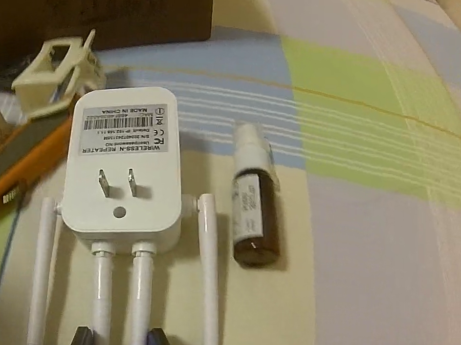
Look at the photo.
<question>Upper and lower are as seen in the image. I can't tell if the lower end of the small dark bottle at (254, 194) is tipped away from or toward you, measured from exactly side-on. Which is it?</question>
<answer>Toward.</answer>
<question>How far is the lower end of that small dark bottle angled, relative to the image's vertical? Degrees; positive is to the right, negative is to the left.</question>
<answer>3</answer>
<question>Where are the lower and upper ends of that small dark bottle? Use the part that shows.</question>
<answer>(255, 266) and (248, 121)</answer>
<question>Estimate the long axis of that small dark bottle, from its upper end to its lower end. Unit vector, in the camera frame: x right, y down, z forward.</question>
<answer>(0.00, 0.77, -0.64)</answer>
